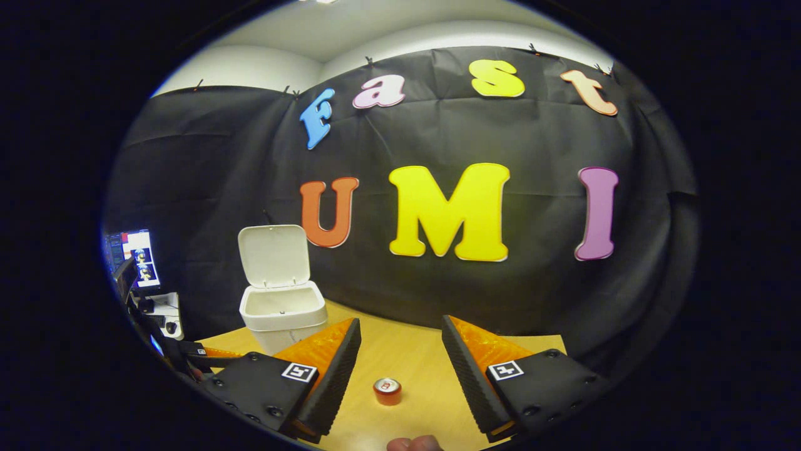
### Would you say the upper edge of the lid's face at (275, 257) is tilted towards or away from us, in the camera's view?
Towards

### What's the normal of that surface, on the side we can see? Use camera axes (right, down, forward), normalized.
x=0.55, y=0.17, z=-0.82

